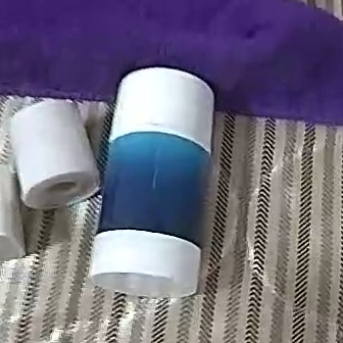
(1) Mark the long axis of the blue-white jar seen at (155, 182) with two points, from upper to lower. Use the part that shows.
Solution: (168, 68) and (142, 296)
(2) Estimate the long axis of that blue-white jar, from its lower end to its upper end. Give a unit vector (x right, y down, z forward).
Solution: [0.10, -0.93, 0.36]
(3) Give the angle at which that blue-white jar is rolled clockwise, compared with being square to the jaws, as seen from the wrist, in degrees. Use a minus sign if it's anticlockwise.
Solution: 7
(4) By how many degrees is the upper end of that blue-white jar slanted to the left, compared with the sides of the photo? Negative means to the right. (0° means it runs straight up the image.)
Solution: -7
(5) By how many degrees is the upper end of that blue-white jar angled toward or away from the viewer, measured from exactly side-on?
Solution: 21 deg away from the viewer
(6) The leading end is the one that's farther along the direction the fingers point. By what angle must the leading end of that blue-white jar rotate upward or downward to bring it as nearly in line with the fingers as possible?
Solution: turn it 47 deg downward
